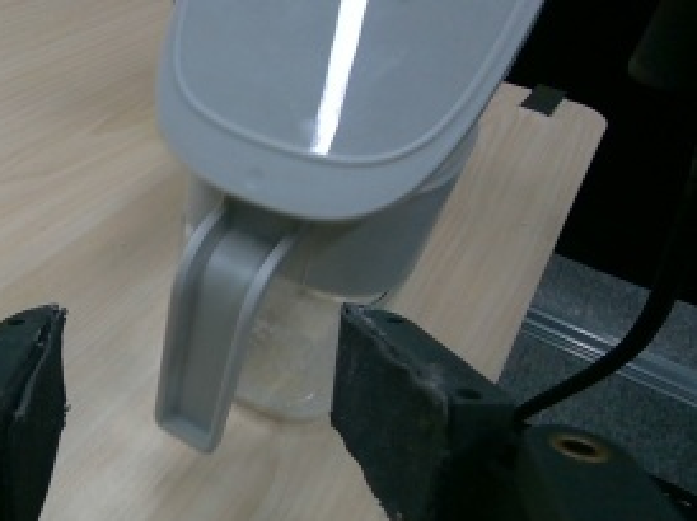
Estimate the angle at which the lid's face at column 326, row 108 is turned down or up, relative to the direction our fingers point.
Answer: 32° up.
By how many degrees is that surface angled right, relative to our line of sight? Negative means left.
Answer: 1
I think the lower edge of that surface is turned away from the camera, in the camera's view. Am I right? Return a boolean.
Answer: False
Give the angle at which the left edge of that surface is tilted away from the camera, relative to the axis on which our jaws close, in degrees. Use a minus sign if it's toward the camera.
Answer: 14
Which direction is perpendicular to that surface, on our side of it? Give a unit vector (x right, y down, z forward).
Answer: [0.07, -0.32, -0.94]
